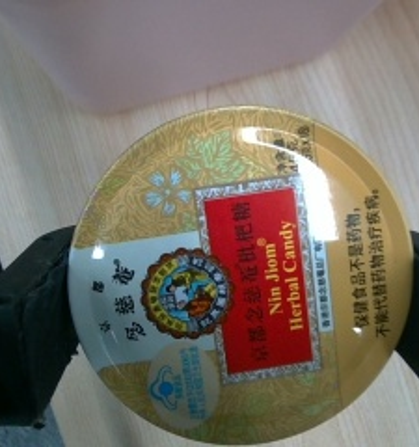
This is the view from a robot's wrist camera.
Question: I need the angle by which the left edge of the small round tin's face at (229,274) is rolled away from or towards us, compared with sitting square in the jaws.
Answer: Towards us by 1 deg.

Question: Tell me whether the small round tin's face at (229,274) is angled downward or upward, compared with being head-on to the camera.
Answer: Downward.

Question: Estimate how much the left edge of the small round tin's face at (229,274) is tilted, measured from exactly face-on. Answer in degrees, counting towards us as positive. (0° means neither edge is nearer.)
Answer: 6

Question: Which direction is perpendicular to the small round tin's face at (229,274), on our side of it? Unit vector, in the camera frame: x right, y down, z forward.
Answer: (0.05, 0.10, -0.99)

